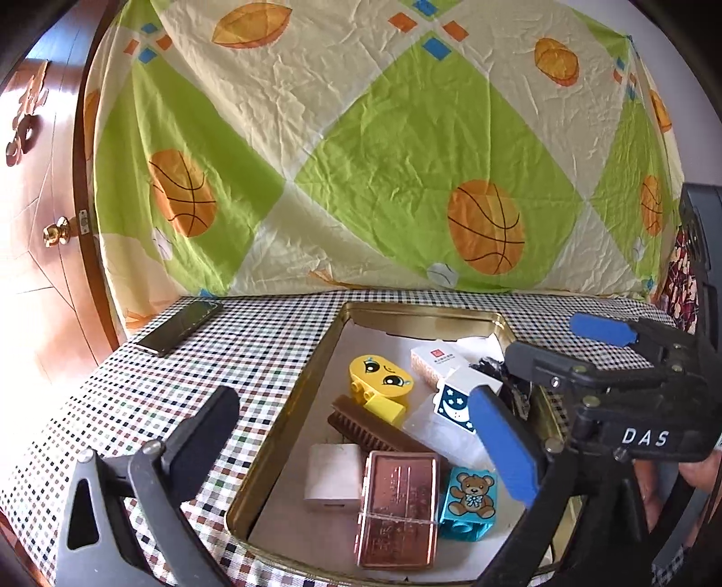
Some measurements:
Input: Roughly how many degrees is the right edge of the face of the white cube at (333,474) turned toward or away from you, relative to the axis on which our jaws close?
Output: Toward by 2°
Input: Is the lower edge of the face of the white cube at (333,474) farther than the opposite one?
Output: Nope
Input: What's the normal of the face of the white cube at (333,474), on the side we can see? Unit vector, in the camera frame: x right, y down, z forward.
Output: x=-0.01, y=-0.94, z=-0.34
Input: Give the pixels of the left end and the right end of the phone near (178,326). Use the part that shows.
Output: (140,355) and (218,299)
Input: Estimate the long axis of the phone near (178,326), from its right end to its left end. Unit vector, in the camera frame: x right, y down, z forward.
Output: x=-0.26, y=0.40, z=-0.88
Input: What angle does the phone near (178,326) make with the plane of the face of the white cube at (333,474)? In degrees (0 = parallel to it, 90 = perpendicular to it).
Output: 4°
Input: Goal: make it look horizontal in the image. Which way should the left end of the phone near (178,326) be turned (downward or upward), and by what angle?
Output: Turn it up by 36°
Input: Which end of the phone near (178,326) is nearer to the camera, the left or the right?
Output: Left
